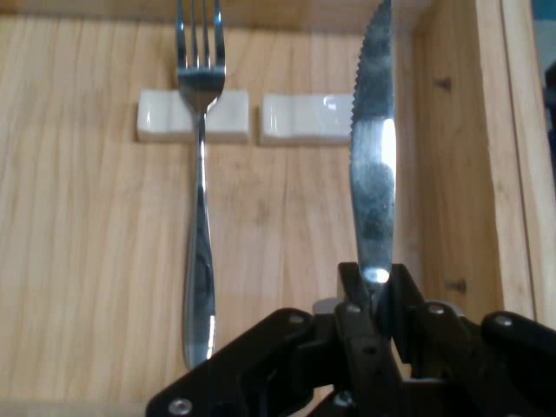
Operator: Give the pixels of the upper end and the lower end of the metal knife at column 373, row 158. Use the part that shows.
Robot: column 377, row 0 and column 370, row 306
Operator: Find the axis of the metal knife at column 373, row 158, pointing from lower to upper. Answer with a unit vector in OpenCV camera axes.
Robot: [0.01, -1.00, -0.03]
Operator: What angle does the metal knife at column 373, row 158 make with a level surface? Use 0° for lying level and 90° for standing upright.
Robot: 19 deg
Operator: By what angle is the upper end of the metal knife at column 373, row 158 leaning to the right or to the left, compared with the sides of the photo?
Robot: 1 deg to the right
